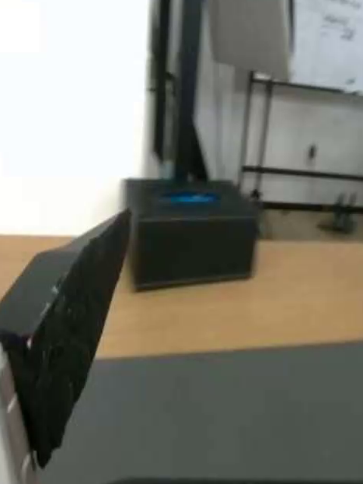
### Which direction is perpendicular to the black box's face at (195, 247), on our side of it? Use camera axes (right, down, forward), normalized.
[0.26, 0.43, -0.86]

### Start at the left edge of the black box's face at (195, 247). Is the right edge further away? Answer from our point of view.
yes

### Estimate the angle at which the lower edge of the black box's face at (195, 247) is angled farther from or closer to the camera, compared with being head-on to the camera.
28 degrees farther

